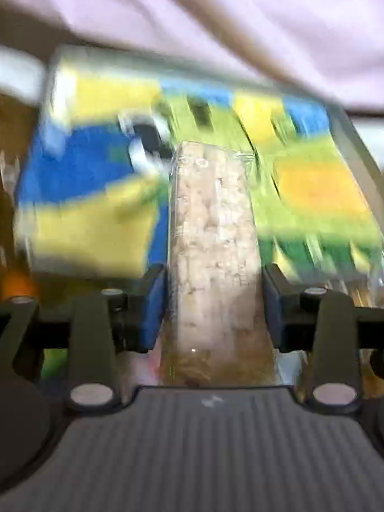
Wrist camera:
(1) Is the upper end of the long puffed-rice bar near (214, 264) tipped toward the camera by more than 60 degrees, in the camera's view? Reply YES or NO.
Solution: NO
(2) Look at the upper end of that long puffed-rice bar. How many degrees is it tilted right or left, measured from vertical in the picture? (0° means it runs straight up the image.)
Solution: left by 3 degrees
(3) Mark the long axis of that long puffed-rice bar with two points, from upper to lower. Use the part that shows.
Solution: (207, 141) and (221, 386)
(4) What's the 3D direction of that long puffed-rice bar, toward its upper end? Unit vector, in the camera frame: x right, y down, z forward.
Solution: (-0.01, -0.83, 0.56)
